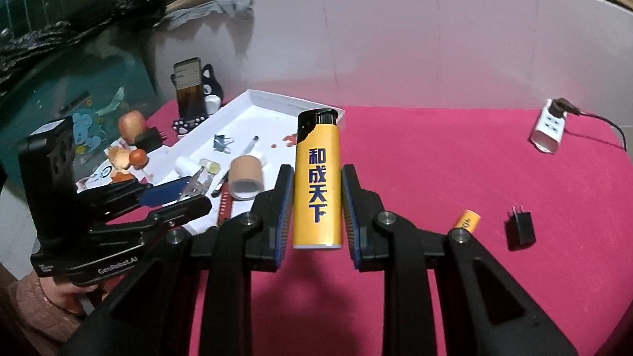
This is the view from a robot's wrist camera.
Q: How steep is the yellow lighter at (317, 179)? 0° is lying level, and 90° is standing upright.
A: 11°.
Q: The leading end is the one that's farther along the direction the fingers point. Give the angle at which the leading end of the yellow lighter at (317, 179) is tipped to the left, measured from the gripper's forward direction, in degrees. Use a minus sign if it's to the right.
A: -2
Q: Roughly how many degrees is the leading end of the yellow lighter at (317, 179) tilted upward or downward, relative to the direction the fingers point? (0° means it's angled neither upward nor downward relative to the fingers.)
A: 30° up.
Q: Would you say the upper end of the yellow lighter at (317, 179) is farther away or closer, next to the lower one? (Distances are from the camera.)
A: Farther away.
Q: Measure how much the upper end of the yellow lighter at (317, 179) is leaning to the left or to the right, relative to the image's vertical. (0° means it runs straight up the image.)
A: 2° right.
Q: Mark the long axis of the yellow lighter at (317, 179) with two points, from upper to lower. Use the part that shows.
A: (319, 108) and (315, 249)
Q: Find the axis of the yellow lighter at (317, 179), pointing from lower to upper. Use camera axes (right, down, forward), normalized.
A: x=0.03, y=-0.88, z=0.48
